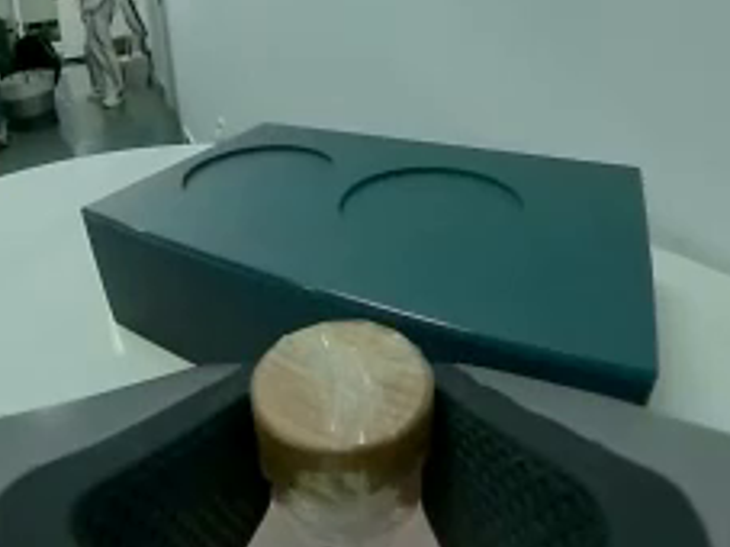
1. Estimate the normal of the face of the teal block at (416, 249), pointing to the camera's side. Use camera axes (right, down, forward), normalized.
x=-0.02, y=-0.81, z=-0.59
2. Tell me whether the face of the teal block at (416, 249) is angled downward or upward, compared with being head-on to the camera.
upward
